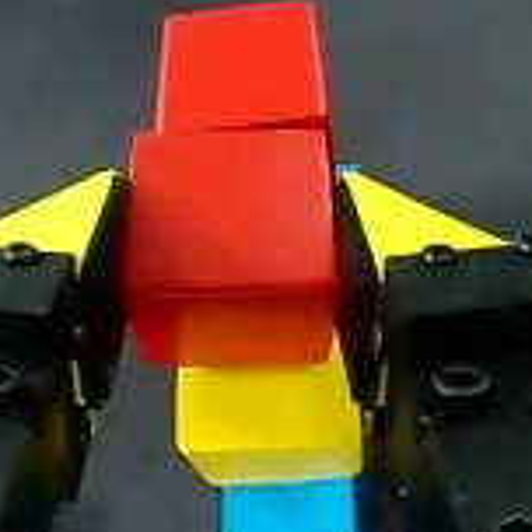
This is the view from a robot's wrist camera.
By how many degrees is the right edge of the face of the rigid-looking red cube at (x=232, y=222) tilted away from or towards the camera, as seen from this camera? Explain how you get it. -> Normal (right, down, forward): (-0.08, -0.42, -0.91)
Result: Towards the camera by 8°
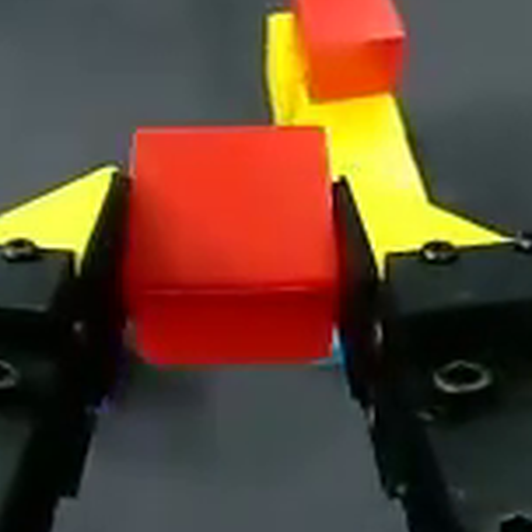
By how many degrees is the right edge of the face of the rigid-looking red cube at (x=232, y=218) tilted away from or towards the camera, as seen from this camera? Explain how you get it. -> Normal (right, down, forward): (0.05, -0.48, -0.88)
Result: Away from the camera by 1°
